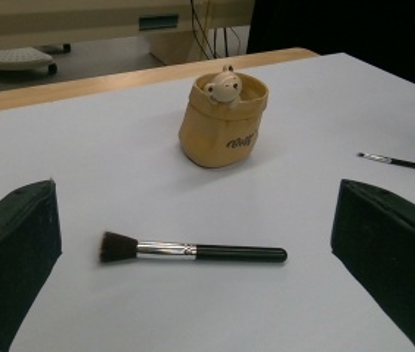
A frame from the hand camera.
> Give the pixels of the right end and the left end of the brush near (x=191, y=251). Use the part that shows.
(x=286, y=256) and (x=100, y=246)
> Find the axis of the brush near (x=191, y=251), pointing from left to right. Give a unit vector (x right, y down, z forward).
(0.98, 0.06, 0.18)
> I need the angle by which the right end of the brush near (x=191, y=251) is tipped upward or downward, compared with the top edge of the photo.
downward by 3°
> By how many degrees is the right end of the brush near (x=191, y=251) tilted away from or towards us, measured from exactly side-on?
away from us by 9°
